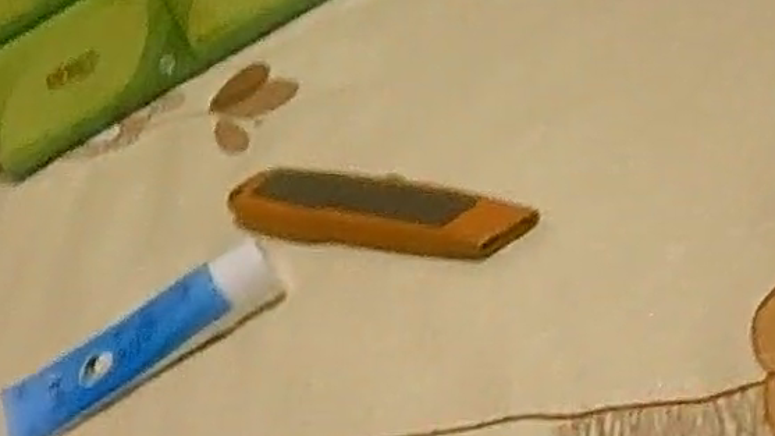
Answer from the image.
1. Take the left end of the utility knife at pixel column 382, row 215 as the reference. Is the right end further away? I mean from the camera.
No.
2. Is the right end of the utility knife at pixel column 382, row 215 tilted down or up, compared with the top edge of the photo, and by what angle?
Down by 7°.
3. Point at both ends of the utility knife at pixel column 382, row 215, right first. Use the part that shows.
column 537, row 234 and column 227, row 198
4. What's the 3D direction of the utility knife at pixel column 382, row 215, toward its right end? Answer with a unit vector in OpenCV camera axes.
[0.84, 0.10, -0.53]
